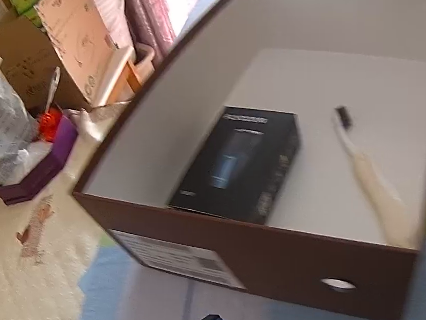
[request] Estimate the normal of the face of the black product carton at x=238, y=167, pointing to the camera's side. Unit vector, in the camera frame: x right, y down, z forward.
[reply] [-0.30, -0.64, -0.71]
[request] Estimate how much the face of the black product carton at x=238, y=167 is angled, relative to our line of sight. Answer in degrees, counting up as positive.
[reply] 41
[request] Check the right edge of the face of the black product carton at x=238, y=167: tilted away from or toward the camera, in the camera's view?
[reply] Toward the camera.
